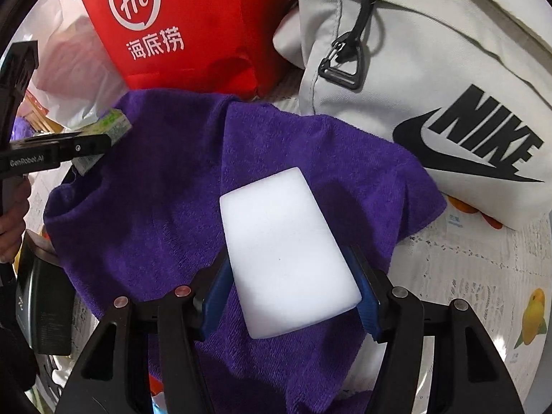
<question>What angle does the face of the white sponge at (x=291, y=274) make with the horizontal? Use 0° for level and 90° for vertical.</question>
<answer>8°</answer>
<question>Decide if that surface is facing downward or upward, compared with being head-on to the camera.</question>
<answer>Up</answer>
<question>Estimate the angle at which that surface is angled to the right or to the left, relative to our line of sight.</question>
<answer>9° left</answer>
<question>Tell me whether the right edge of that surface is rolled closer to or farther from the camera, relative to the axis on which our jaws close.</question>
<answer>Closer</answer>
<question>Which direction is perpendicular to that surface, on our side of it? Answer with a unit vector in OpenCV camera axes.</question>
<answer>(-0.22, -0.45, -0.86)</answer>
